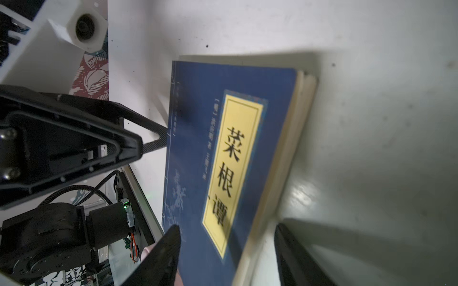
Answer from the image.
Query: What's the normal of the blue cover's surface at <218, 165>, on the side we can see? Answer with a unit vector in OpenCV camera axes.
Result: (-0.72, 0.09, -0.69)
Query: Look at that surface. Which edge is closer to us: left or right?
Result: Right.
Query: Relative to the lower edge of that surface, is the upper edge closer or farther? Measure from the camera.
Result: Closer.
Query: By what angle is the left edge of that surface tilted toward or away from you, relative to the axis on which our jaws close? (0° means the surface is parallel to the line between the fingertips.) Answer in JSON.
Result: {"direction": "away", "degrees": 47}
